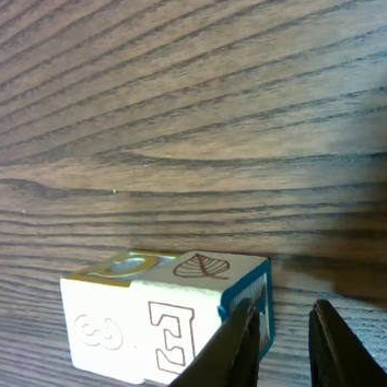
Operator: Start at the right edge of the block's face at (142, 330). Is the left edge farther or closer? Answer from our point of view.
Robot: Farther
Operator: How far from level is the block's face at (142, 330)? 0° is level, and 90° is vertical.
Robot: 2°
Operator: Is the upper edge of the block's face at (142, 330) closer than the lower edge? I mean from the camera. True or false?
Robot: True
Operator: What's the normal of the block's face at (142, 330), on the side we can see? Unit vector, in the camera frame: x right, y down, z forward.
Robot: x=-0.56, y=0.14, z=-0.81
